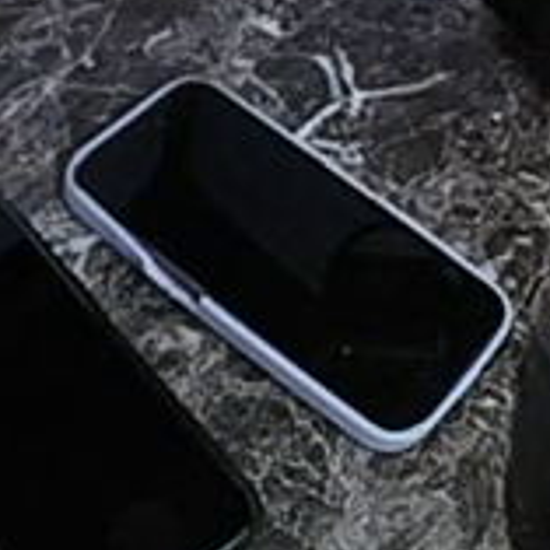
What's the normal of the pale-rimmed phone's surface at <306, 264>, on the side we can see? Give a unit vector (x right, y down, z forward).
(0.20, -0.51, -0.84)
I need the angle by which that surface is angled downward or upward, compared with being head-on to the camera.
32 deg up
